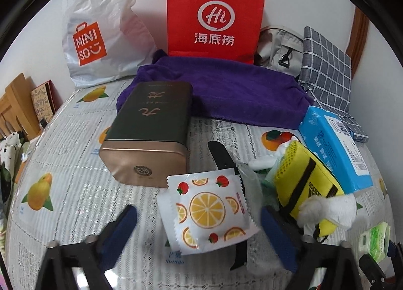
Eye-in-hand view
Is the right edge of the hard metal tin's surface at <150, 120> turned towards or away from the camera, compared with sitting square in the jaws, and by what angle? 3 degrees away
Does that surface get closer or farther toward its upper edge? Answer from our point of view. Farther
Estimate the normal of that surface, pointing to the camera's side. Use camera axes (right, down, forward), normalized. [0.08, -0.65, -0.76]
